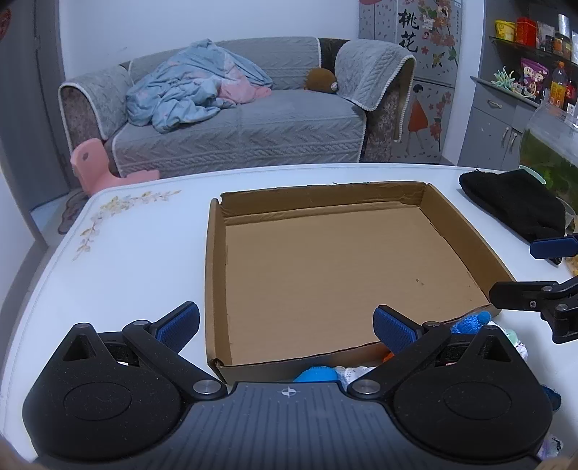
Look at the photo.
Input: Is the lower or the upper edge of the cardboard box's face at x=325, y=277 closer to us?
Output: Lower.
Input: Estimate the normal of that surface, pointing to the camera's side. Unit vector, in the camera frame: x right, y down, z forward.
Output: x=-0.01, y=-0.76, z=-0.65
